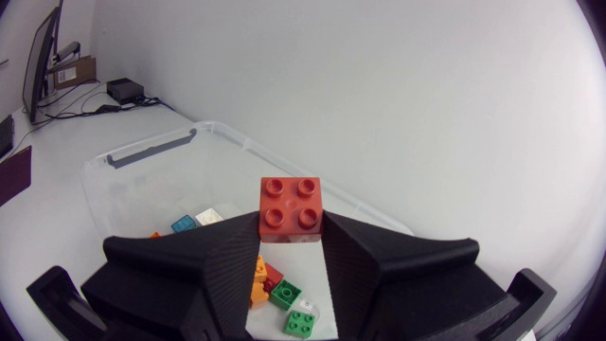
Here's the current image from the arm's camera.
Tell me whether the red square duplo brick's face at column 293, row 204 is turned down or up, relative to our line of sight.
up
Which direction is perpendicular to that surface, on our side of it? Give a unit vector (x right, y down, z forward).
x=0.02, y=-0.43, z=-0.90
